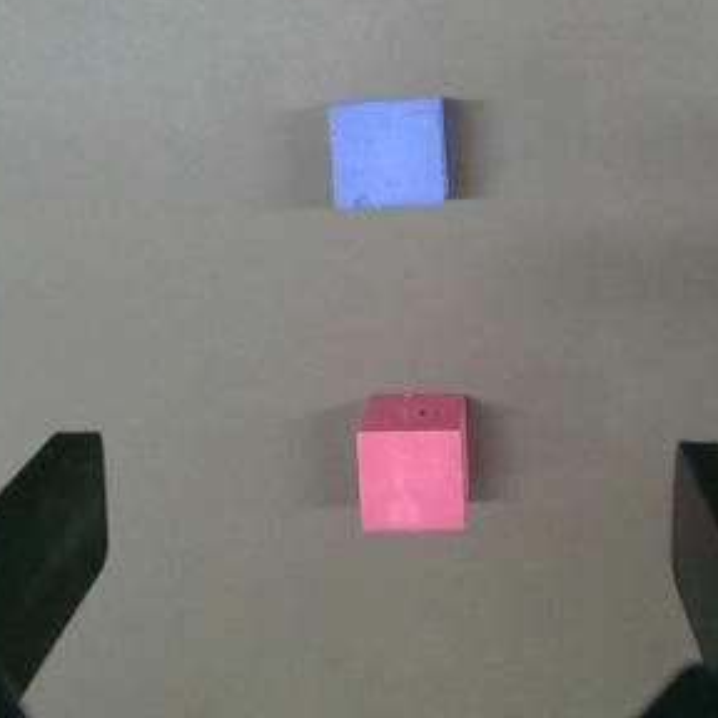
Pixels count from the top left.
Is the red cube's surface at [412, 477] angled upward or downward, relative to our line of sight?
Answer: Down
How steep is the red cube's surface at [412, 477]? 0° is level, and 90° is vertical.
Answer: 1 degree
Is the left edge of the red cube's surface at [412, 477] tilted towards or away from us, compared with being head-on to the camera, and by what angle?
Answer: 6 degrees away
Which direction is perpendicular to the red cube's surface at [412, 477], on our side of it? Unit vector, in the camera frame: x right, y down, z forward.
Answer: [-0.16, 0.29, -0.94]
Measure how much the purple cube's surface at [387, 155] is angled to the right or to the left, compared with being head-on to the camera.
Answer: 5 degrees left
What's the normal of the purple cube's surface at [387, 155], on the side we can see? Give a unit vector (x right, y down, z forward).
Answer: [-0.12, 0.31, -0.94]
